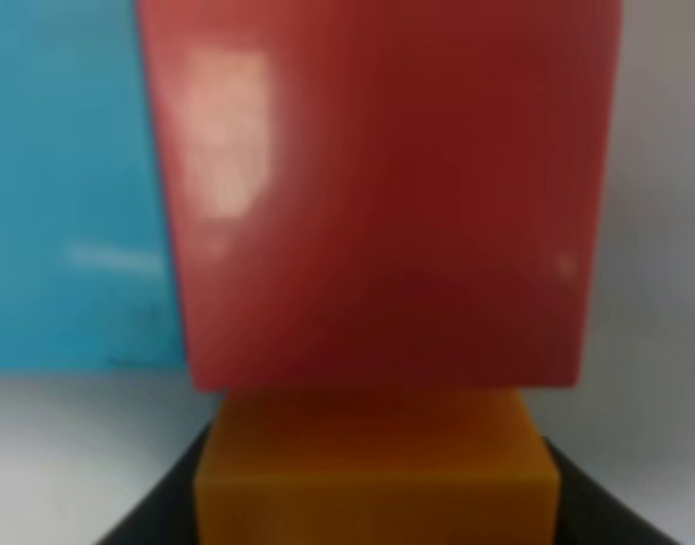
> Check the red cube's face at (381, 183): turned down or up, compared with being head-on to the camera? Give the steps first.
Normal (right, down, forward): (-0.01, 0.30, -0.95)
Result: down
